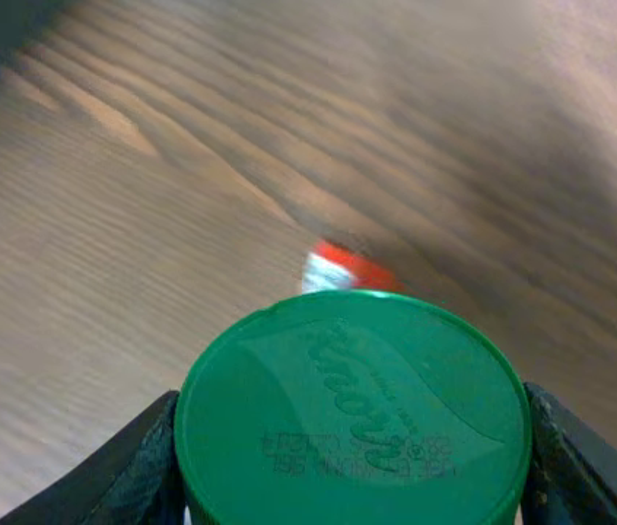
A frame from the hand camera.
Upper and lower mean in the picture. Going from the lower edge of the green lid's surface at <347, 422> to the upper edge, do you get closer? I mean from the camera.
nope
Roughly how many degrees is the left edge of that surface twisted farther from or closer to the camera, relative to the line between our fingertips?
closer by 2°
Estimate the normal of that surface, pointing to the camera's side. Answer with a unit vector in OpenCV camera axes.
x=-0.02, y=-0.71, z=-0.70
